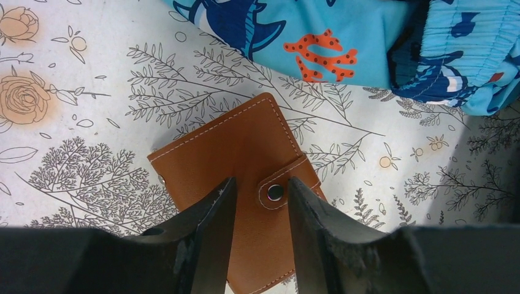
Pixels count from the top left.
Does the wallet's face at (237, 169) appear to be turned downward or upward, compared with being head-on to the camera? down
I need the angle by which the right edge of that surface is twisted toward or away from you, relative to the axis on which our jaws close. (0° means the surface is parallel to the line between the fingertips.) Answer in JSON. {"direction": "away", "degrees": 6}
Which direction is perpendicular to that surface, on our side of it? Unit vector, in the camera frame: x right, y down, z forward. (0.09, 0.10, -0.99)
